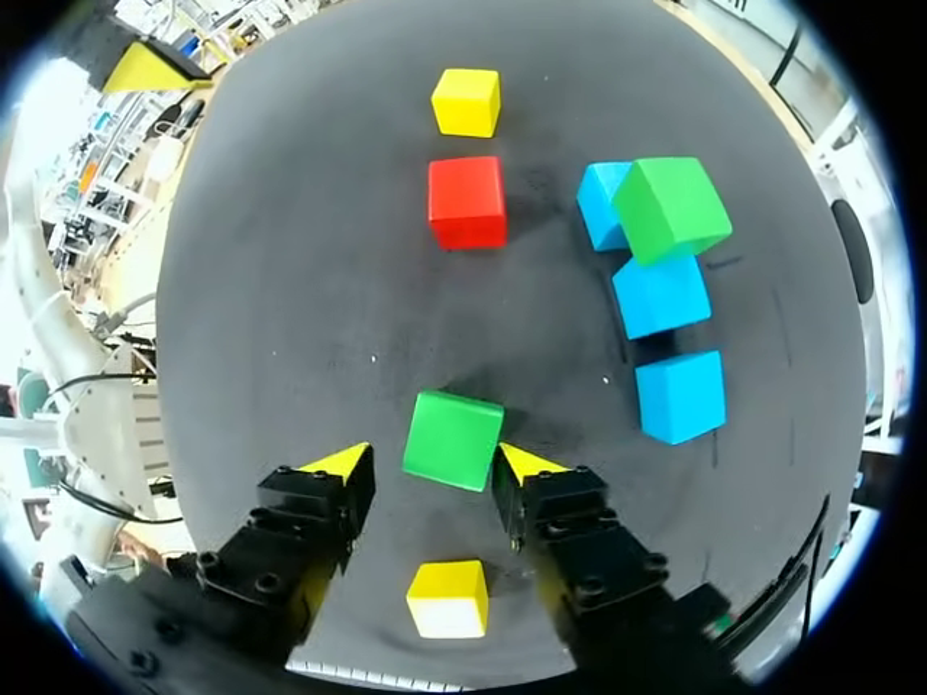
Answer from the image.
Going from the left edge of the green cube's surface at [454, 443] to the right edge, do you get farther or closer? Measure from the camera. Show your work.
Normal (right, down, forward): [-0.12, -0.10, -0.99]
Result: Closer.
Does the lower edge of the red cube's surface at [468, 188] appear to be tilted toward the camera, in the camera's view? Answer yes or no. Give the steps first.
Normal (right, down, forward): [-0.14, -0.10, -0.99]
Result: Yes.
